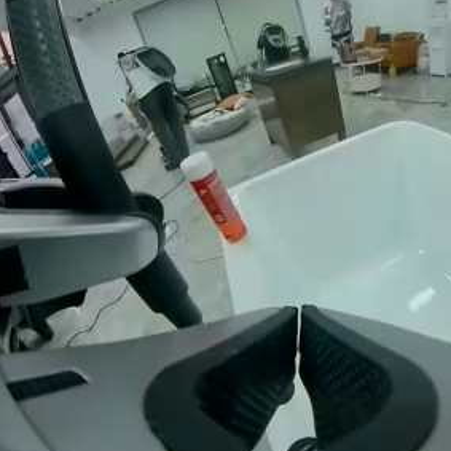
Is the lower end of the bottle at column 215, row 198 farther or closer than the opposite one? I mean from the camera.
farther
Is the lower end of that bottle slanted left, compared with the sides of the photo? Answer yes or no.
no
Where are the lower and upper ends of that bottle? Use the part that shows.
column 239, row 240 and column 191, row 154
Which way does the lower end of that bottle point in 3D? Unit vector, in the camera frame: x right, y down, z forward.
(0.43, 0.72, 0.54)
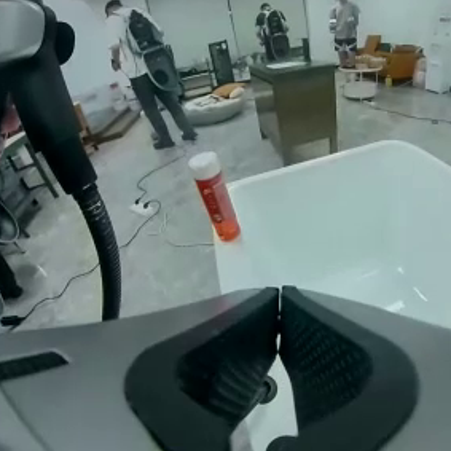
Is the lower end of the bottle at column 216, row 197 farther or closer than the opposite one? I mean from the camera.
farther
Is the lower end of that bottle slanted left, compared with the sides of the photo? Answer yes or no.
no
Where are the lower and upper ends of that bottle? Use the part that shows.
column 233, row 240 and column 199, row 153
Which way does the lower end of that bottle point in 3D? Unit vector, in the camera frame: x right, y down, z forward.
(0.30, 0.73, 0.61)
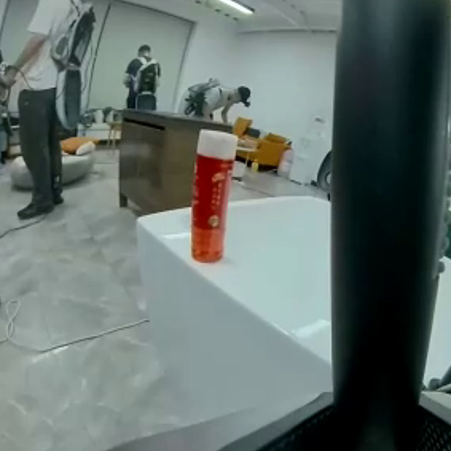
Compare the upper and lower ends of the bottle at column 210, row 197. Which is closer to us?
upper
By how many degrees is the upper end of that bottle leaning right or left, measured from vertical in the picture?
right by 6 deg
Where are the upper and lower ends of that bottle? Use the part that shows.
column 220, row 131 and column 206, row 262
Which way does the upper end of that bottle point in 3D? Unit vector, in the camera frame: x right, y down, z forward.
(0.10, -0.92, -0.38)
